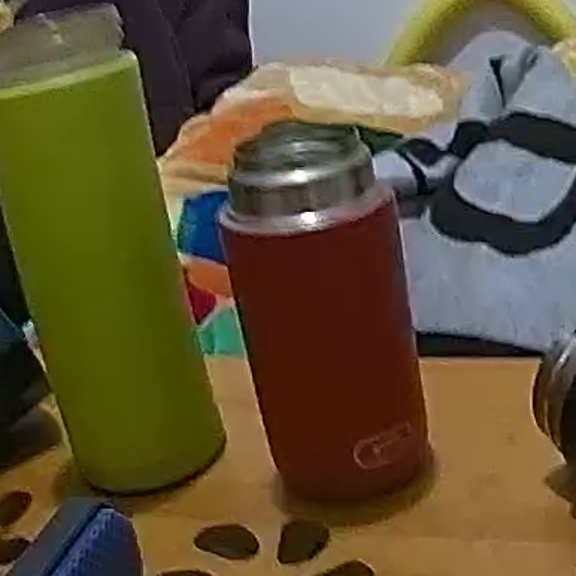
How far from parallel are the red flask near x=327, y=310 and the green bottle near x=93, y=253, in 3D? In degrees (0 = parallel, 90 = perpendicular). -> 4°
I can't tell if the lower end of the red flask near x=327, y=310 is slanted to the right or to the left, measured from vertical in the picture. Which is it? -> right
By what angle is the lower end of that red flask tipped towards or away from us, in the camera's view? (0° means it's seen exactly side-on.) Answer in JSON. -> {"direction": "away", "degrees": 22}
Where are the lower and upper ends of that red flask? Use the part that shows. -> x=363, y=499 and x=296, y=121
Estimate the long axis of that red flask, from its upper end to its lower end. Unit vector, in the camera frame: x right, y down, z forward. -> x=0.17, y=0.93, z=0.32
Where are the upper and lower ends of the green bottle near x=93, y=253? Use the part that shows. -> x=39, y=16 and x=166, y=486
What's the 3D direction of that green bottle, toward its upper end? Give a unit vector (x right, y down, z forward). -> x=-0.20, y=-0.90, z=-0.38
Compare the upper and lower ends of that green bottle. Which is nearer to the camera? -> the upper end
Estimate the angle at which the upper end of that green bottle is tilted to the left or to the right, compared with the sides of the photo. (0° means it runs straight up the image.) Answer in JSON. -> {"direction": "left", "degrees": 15}
